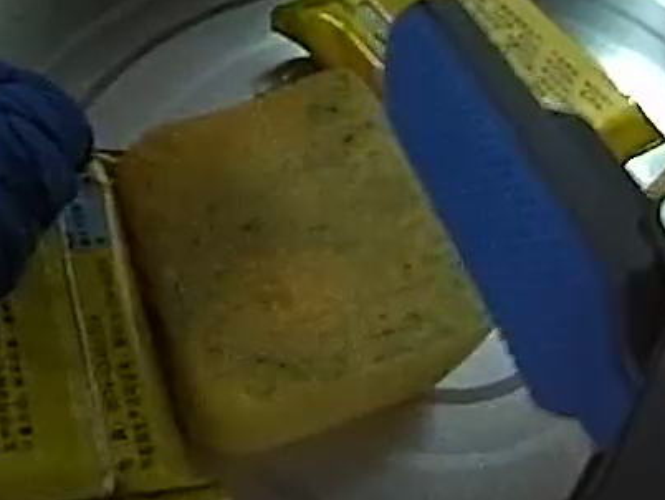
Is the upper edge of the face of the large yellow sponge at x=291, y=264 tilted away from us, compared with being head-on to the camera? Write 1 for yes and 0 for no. 1
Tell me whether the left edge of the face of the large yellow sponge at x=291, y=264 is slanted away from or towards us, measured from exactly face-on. Towards
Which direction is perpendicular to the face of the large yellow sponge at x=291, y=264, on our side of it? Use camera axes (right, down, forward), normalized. (0.22, -0.55, -0.81)
